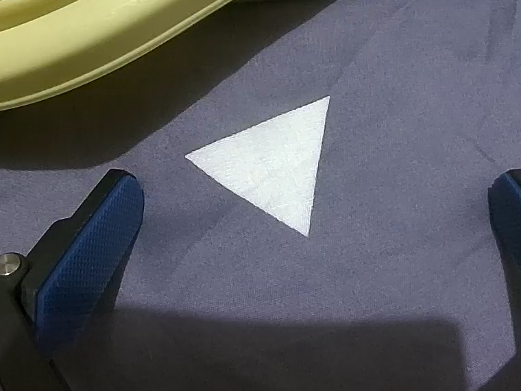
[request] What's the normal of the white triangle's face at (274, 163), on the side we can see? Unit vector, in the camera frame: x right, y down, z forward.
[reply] x=0.00, y=-0.33, z=-0.94
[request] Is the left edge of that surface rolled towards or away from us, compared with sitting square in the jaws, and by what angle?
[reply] 6 degrees towards
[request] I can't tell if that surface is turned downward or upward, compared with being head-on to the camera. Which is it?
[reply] Up
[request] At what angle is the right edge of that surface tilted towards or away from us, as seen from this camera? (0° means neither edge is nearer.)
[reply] 2 degrees away
